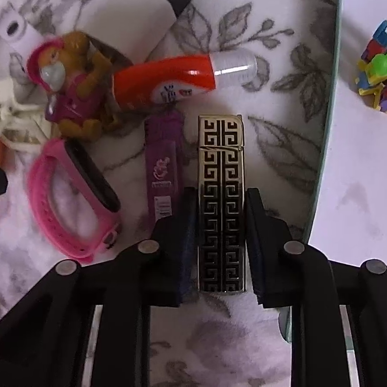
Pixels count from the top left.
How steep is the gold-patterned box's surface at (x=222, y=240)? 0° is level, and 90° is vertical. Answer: 10 deg
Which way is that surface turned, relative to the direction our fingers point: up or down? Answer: up
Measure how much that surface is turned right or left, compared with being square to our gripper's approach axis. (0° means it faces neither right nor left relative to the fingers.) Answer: right by 1 deg
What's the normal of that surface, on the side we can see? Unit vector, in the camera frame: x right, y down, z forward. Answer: (-0.06, 0.05, -1.00)
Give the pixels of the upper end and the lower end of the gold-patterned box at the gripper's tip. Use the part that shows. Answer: (x=219, y=115) and (x=221, y=292)
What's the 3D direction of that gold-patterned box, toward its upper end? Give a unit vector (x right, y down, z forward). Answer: (0.00, -1.00, -0.01)
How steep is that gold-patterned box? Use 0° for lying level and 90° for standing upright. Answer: 3 deg
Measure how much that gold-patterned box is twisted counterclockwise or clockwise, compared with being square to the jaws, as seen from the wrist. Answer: counterclockwise by 1 deg
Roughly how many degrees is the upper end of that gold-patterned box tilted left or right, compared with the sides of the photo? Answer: left by 1 deg
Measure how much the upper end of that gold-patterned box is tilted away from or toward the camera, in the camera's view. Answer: toward by 3 deg
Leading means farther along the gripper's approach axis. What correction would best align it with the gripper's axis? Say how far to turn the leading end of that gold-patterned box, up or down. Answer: turn it down by 61 deg
